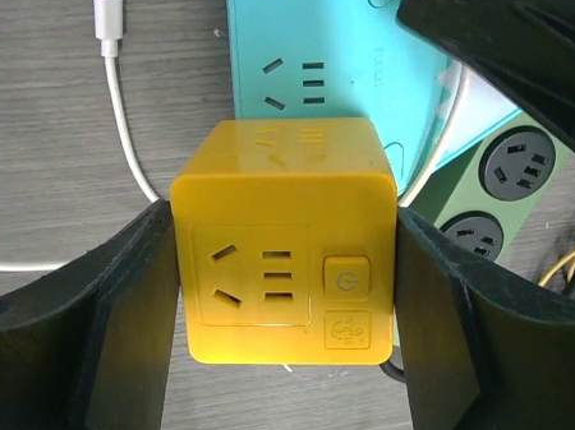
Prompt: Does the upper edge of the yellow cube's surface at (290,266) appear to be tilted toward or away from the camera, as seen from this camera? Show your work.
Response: Normal (right, down, forward): x=-0.08, y=0.37, z=-0.92
Result: Toward.

